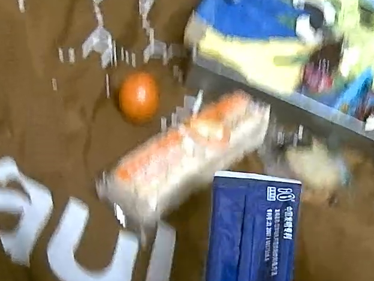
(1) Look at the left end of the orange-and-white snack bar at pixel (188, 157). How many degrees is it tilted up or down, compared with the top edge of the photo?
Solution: 35° down
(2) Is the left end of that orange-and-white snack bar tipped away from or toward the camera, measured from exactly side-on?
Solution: Toward the camera
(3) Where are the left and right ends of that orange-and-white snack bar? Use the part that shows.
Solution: (113, 212) and (266, 104)
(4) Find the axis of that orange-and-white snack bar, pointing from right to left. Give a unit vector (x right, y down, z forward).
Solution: [-0.67, 0.44, -0.60]
